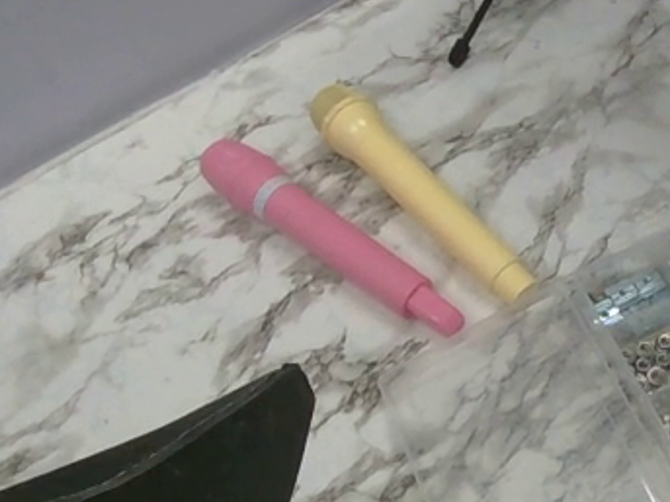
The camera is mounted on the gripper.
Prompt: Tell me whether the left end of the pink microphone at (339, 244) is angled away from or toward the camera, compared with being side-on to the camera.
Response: away

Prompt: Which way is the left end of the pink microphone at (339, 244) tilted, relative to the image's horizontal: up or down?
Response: up

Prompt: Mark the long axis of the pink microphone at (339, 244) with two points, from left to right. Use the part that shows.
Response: (207, 149) and (459, 330)

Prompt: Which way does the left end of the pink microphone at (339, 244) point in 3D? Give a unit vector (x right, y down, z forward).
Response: x=-0.70, y=-0.52, z=0.49

